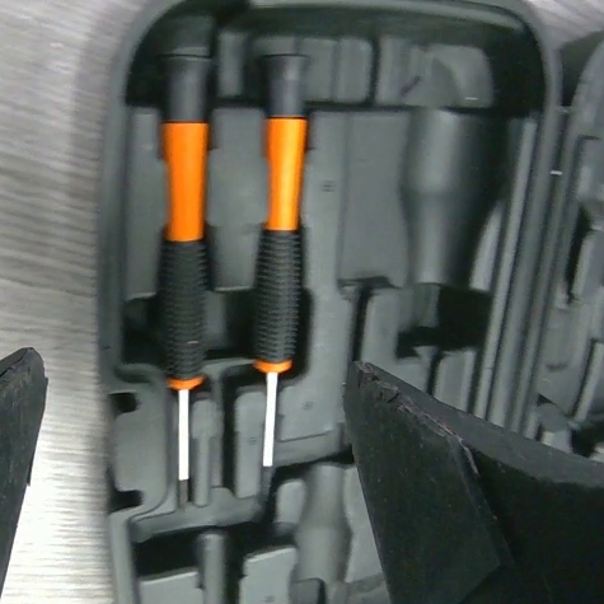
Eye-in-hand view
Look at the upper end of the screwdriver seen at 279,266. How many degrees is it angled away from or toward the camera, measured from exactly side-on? 16° toward
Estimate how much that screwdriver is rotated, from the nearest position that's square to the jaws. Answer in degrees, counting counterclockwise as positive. -1
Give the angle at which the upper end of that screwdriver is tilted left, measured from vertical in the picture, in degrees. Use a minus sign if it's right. -3
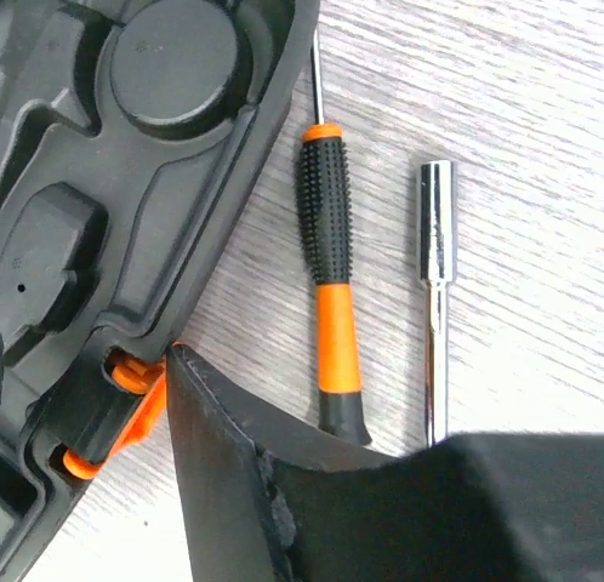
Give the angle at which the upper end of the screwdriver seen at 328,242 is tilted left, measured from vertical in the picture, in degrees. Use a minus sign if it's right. 4
